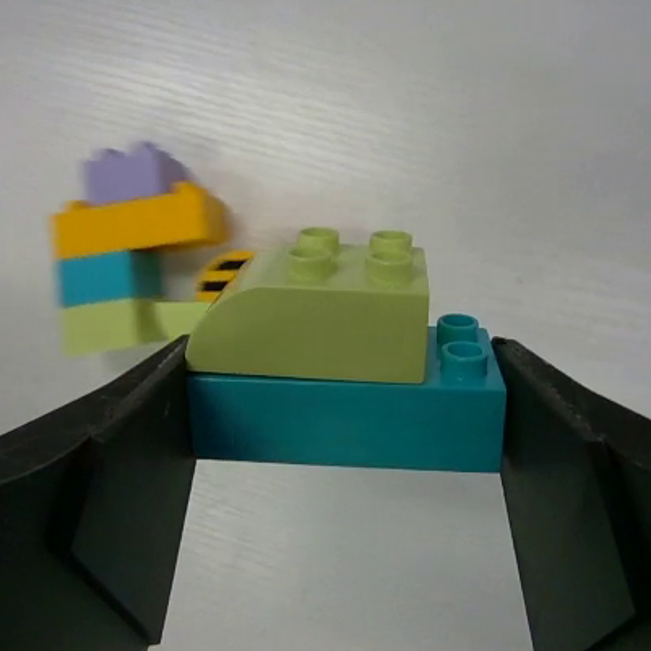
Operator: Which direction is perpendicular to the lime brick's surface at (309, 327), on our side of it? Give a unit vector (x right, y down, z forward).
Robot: [-0.11, 0.35, -0.93]
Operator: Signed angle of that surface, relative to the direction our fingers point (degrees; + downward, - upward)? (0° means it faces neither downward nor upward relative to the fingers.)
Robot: -34
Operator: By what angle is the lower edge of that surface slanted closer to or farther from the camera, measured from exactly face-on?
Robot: Farther from the camera by 21 degrees
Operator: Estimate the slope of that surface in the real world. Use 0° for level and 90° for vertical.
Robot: 18 degrees
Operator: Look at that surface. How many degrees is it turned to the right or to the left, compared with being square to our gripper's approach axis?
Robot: To the left by 4 degrees
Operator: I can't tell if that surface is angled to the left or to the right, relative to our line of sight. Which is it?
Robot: To the left
